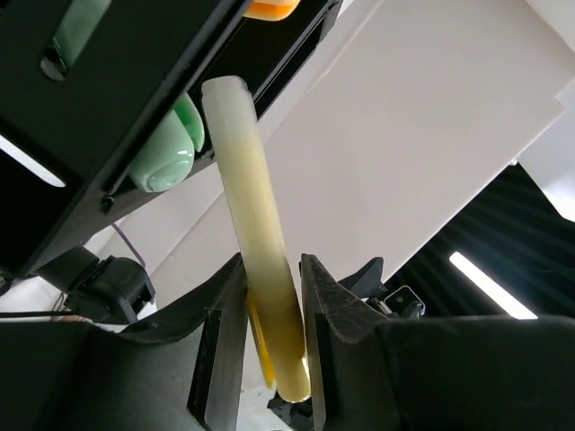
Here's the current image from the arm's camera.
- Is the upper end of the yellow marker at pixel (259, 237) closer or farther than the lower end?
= Closer
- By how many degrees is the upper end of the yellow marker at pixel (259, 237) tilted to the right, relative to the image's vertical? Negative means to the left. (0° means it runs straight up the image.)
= -14
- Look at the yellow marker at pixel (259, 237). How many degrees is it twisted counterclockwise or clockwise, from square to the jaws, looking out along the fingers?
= CCW by 16 degrees
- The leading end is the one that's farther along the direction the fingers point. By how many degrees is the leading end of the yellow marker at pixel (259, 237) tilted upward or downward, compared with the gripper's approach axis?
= Up by 49 degrees
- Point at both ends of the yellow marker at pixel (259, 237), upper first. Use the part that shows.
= (219, 78) and (301, 400)
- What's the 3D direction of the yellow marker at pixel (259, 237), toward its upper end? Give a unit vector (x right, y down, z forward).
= x=-0.23, y=-0.96, z=-0.16
